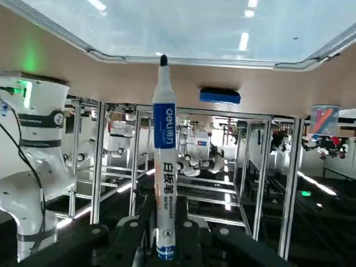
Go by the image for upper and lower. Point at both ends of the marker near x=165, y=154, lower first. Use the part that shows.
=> x=167, y=260 and x=163, y=55
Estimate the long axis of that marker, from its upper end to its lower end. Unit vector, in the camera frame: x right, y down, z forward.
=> x=0.01, y=0.99, z=0.11
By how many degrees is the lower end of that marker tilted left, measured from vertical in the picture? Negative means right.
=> -1
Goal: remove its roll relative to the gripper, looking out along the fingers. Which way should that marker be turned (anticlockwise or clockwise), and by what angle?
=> 0°
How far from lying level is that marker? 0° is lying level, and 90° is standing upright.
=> 84°
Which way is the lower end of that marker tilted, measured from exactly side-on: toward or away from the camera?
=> away from the camera
